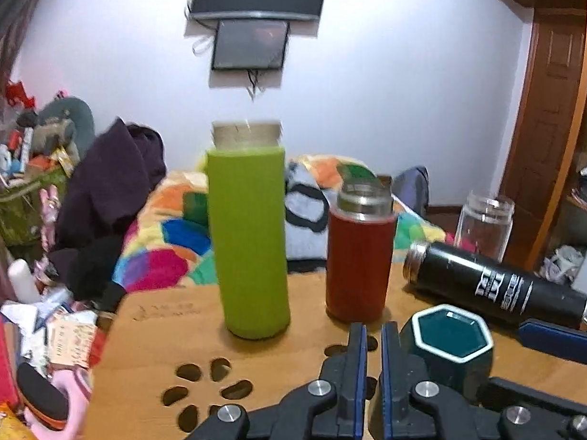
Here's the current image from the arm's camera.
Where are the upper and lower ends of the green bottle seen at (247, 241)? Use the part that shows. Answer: (245, 144) and (259, 339)
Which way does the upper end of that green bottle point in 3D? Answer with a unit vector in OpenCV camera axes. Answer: (0.01, -0.94, -0.34)
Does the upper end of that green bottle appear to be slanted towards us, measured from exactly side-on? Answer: Yes.
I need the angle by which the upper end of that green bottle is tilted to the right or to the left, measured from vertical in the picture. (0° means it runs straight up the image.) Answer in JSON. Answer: {"direction": "left", "degrees": 4}
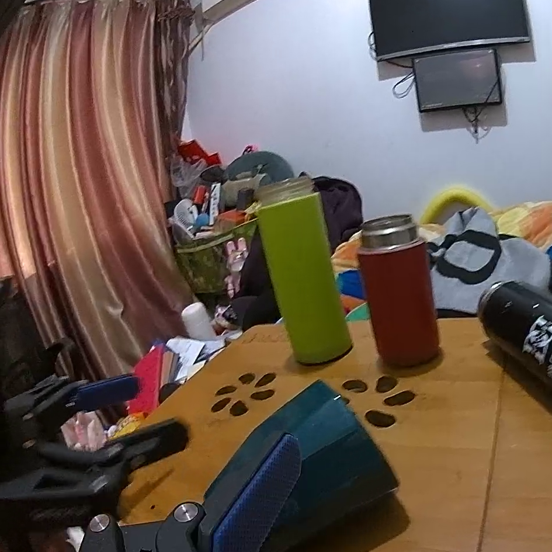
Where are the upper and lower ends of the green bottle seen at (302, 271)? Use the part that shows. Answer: (284, 180) and (325, 362)
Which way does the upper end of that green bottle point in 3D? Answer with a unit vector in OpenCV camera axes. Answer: (-0.25, -0.95, -0.19)
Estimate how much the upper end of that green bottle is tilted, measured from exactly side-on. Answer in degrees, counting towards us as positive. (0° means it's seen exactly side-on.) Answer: 12
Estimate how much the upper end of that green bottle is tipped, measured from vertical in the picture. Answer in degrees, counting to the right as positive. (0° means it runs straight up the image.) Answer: -13
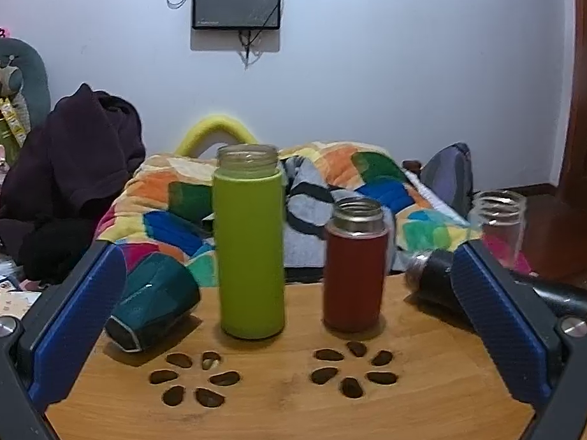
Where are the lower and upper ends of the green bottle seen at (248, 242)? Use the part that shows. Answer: (253, 338) and (245, 144)
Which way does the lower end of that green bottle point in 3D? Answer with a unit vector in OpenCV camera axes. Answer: (0.00, 0.93, 0.36)
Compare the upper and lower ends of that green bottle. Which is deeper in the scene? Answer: The lower end.
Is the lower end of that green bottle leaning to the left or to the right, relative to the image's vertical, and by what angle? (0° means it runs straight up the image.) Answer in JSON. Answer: {"direction": "right", "degrees": 2}
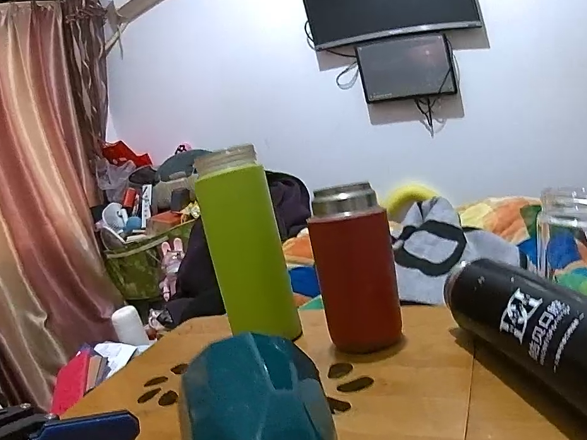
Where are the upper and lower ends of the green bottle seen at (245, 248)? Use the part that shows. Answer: (220, 150) and (272, 346)
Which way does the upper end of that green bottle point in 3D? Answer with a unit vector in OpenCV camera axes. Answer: (-0.22, -0.97, -0.09)
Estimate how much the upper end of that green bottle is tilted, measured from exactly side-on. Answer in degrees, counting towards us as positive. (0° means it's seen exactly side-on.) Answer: 8
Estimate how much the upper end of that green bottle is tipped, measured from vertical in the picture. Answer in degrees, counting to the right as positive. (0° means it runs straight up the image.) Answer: -15
